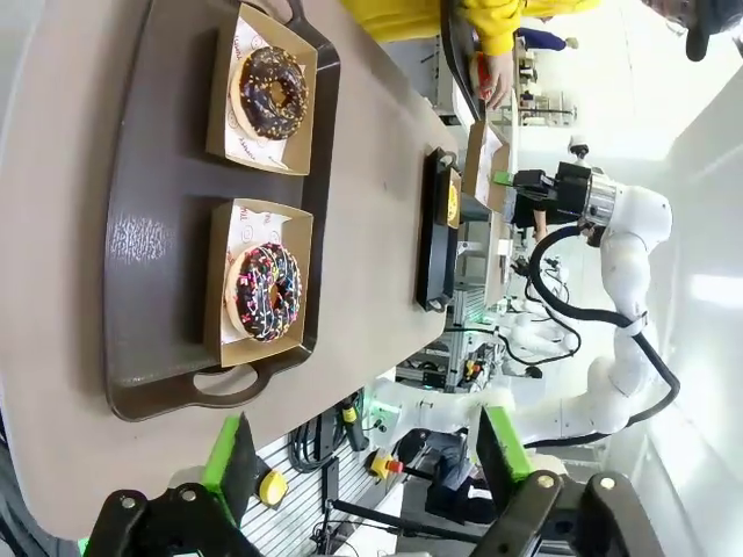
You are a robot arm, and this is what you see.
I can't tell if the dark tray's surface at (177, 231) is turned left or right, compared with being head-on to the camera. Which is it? right
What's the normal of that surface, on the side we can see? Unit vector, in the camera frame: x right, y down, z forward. (0.91, 0.09, -0.41)
